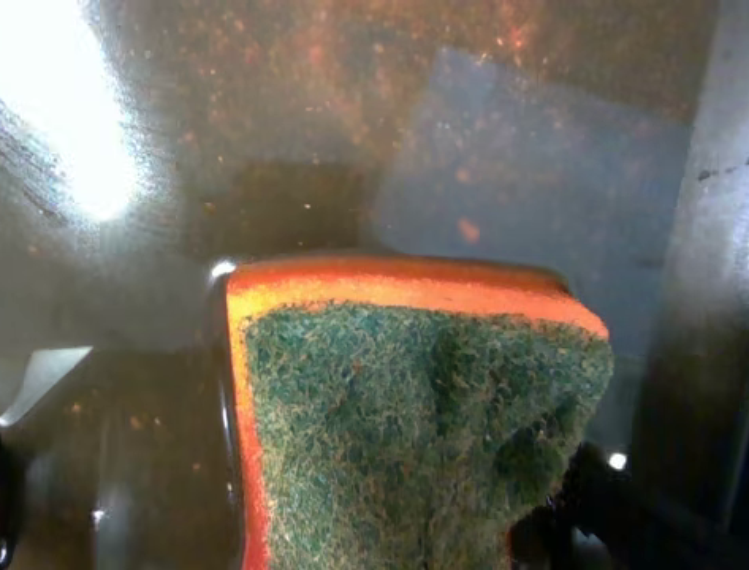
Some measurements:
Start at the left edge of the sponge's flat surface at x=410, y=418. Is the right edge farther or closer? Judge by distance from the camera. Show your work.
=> Normal (right, down, forward): [0.15, 0.15, -0.98]
Result: Farther.
